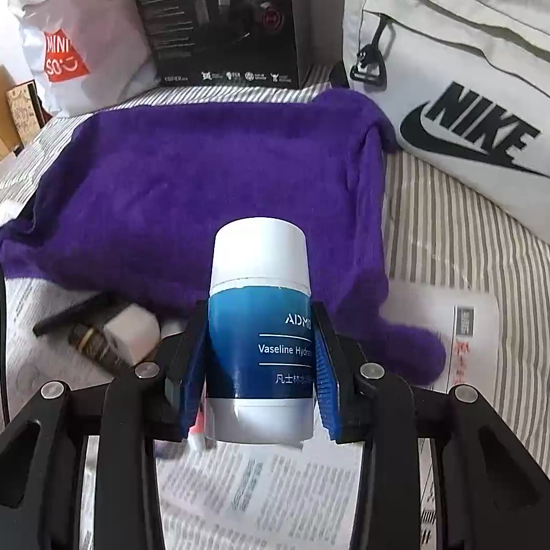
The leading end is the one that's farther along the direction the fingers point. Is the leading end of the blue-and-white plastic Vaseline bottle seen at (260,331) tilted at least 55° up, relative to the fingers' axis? no
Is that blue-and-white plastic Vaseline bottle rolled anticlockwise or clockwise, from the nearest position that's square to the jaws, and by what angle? 0°
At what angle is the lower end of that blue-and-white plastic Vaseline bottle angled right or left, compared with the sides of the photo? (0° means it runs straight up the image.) 0°
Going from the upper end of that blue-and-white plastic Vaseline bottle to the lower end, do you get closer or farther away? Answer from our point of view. closer
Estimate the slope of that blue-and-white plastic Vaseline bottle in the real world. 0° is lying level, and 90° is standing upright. 8°
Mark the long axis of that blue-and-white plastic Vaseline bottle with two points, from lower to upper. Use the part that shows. (260,444) and (260,217)
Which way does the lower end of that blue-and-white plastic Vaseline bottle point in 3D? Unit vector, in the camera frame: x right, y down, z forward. x=0.02, y=0.93, z=-0.36
